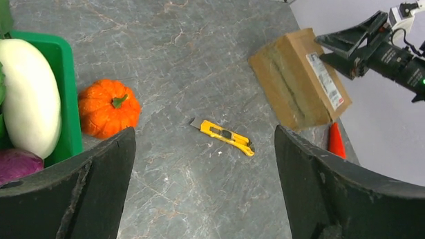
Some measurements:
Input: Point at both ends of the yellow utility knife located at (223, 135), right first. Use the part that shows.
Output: (256, 149) and (192, 120)
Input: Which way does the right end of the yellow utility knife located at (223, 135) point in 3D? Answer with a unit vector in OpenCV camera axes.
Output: (0.78, 0.37, 0.50)
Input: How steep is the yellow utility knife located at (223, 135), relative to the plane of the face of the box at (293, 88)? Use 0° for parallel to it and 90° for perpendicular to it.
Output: 46 degrees
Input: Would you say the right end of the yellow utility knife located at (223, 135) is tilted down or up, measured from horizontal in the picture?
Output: Down
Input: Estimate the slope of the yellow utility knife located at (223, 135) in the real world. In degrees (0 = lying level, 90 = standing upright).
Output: 0 degrees
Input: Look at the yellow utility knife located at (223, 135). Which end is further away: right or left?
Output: Right
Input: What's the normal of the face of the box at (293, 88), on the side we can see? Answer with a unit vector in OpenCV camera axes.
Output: (-0.65, 0.35, -0.67)
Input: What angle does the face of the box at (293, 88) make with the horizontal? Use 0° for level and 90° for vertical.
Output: 90 degrees
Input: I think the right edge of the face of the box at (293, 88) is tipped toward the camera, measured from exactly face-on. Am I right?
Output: Yes
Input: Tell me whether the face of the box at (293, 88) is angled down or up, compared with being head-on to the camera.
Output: Down
